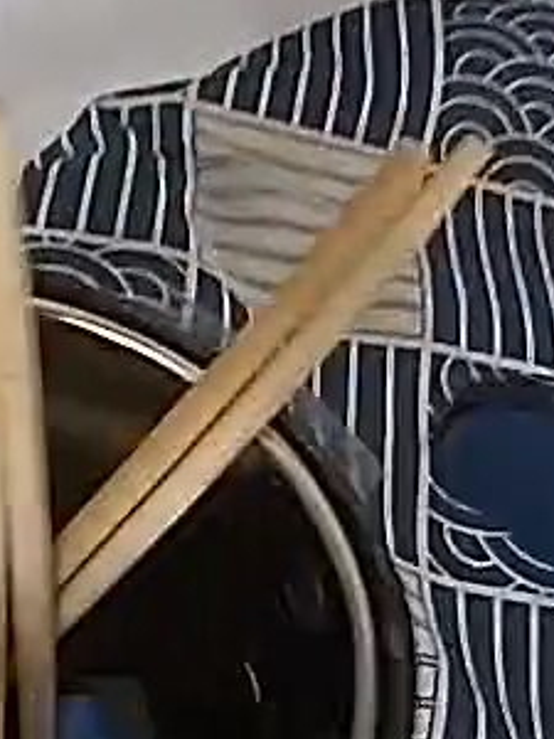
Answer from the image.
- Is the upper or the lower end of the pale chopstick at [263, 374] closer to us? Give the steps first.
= Ends: upper [466, 128]; lower [50, 612]
Axis, lower to upper (right, down, forward): [0.64, -0.73, -0.25]
Result: The upper end
